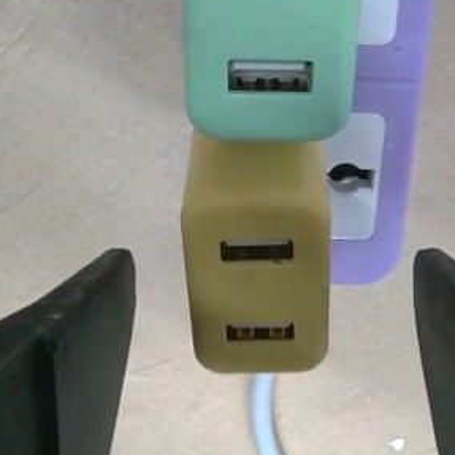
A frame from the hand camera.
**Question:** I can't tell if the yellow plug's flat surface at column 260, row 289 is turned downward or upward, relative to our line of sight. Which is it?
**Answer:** Down.

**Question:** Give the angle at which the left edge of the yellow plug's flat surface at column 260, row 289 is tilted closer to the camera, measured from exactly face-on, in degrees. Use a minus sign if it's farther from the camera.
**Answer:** -1

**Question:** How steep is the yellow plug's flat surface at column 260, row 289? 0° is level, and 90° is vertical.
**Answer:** 1 deg.

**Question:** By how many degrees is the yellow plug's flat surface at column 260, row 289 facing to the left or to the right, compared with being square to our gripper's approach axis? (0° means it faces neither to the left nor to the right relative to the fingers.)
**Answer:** 0 deg.

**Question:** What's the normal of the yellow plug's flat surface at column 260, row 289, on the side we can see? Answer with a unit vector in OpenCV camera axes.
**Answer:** [-0.06, 0.55, -0.83]

